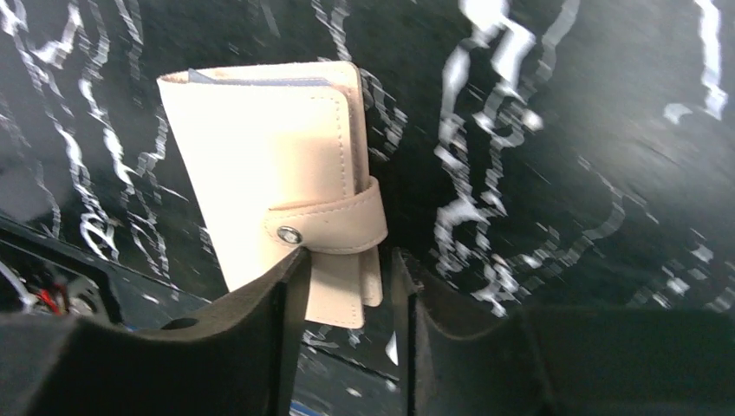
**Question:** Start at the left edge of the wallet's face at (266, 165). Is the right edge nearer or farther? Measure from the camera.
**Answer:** Nearer

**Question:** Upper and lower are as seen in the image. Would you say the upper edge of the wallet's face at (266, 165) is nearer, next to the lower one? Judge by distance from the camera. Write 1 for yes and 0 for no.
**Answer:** 1

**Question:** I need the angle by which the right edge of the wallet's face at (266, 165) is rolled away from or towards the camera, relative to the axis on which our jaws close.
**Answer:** 14° towards

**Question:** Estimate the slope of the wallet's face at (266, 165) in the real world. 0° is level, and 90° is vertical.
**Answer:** 7°

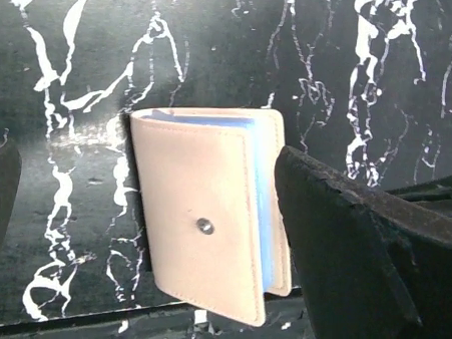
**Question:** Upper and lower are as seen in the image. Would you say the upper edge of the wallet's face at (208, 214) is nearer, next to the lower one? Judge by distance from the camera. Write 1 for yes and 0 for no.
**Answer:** 1

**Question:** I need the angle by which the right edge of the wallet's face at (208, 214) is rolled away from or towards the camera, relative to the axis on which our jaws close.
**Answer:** 42° towards

